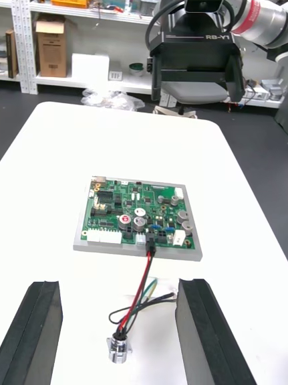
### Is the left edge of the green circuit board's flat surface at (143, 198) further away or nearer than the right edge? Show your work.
Normal (right, down, forward): [0.17, -0.73, -0.66]
Result: nearer

